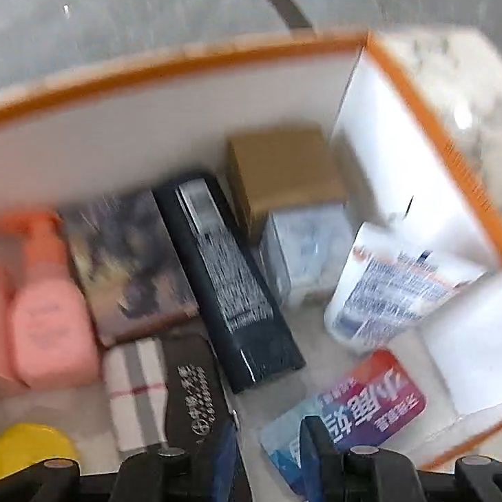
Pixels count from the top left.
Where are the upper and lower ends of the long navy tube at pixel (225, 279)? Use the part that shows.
(179, 176) and (272, 381)
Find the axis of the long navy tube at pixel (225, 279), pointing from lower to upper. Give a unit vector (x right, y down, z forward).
(-0.41, -0.85, 0.32)
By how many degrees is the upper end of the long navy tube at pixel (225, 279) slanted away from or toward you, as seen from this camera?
Away by 18 degrees.
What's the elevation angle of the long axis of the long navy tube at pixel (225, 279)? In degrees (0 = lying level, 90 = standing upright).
5 degrees.
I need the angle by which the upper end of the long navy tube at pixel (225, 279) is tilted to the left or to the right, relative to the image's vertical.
Left by 24 degrees.
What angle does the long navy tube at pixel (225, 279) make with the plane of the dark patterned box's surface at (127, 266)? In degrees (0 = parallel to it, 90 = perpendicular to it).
4 degrees.
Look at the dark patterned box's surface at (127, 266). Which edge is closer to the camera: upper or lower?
Lower.
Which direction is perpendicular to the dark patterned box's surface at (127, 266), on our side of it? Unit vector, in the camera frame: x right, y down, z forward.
(0.11, -0.47, -0.87)
